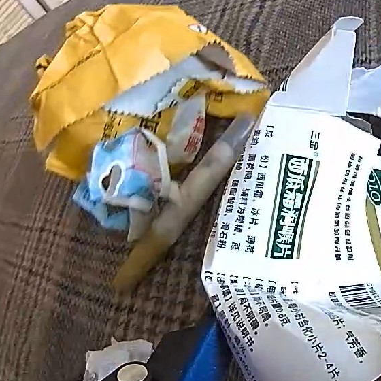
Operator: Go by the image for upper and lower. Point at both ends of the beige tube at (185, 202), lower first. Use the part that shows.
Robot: (120, 293) and (256, 115)
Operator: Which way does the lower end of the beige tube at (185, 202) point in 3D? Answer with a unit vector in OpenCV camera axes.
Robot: [-0.62, 0.78, 0.00]
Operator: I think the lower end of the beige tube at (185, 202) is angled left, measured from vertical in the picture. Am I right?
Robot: yes
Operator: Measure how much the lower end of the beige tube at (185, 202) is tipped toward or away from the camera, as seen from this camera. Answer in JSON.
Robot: {"direction": "away", "degrees": 2}
